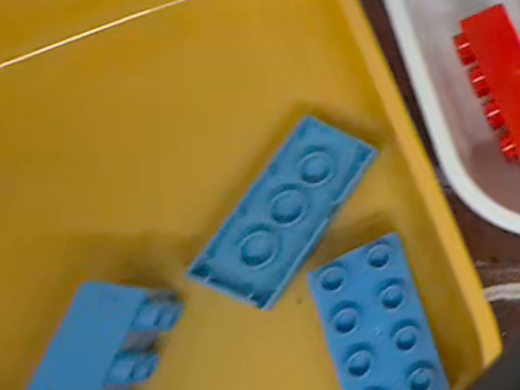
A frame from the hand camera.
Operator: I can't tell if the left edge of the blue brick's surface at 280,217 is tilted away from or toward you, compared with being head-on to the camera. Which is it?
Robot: Away
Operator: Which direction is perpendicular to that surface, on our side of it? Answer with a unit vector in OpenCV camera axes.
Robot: (-0.20, -0.13, -0.97)
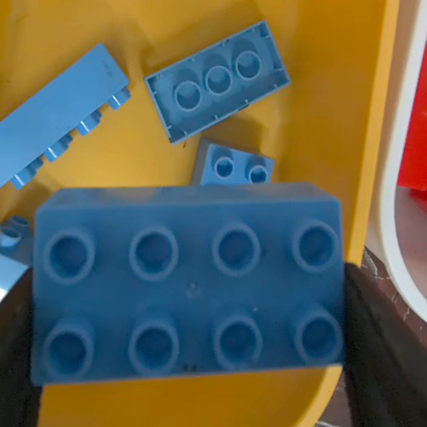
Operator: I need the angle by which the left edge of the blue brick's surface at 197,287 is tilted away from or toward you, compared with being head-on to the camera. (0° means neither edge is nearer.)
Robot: Toward by 6 degrees
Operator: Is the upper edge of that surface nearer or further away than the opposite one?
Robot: Nearer
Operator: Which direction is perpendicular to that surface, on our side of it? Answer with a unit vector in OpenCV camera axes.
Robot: (0.14, 0.18, -0.97)
